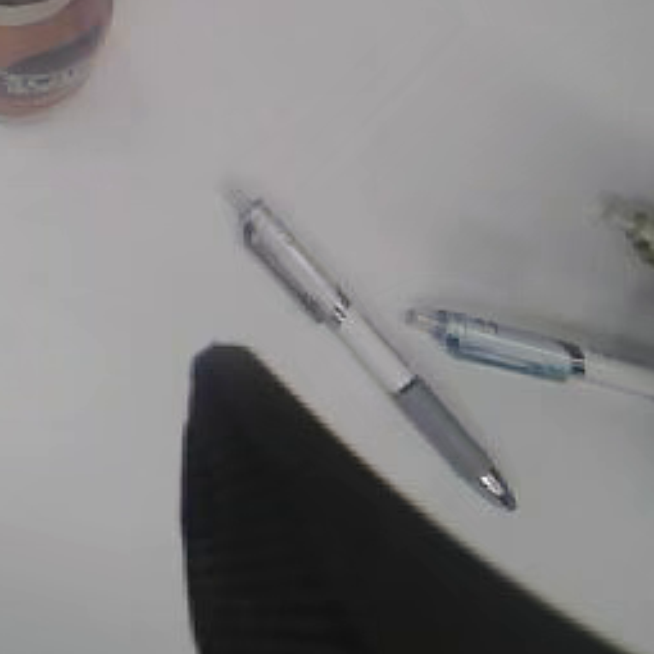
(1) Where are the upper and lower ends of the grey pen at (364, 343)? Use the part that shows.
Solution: (231, 196) and (513, 507)
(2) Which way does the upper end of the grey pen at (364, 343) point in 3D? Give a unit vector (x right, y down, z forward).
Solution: [-0.65, -0.75, -0.10]
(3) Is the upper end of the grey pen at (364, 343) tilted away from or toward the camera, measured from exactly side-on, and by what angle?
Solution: 7° toward.
